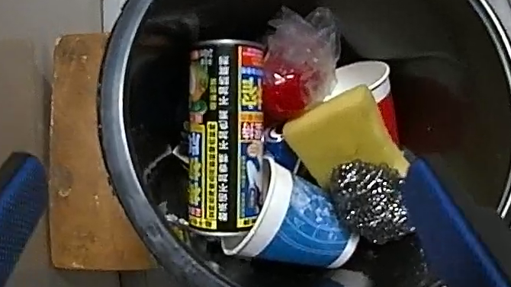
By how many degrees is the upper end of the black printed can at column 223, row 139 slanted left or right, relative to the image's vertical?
1 deg left
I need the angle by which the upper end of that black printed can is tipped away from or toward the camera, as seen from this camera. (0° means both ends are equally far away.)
0 deg
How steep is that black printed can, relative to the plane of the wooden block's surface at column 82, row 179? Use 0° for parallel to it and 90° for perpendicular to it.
13 deg
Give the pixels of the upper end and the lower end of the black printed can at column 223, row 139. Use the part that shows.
column 222, row 39 and column 224, row 238
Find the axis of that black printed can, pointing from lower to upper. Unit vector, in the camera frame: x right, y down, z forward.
[-0.02, -1.00, -0.01]
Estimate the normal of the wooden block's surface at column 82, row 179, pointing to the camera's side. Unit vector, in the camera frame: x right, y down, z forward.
[0.13, -0.21, -0.97]
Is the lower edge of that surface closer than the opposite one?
yes
